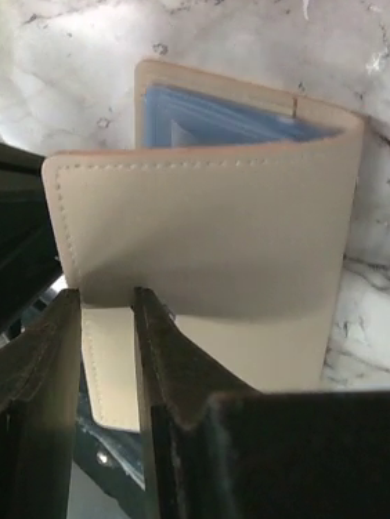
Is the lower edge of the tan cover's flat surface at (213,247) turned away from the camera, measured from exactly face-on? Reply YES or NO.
YES
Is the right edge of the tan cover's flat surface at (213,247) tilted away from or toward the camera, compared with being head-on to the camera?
away
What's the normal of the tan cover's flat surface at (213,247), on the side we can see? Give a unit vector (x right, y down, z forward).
[0.09, 0.59, -0.80]
